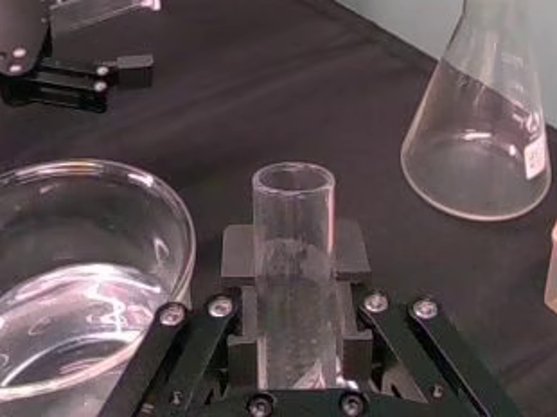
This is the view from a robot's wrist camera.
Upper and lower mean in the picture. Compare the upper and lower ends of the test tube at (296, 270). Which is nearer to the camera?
Upper
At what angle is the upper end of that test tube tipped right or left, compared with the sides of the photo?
0°
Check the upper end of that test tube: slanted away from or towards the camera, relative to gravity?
Away
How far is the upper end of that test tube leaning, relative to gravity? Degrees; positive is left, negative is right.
-2
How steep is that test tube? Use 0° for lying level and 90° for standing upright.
62°
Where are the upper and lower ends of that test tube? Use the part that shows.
(297, 162) and (296, 389)
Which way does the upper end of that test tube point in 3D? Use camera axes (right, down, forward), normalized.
[0.01, -0.97, -0.23]
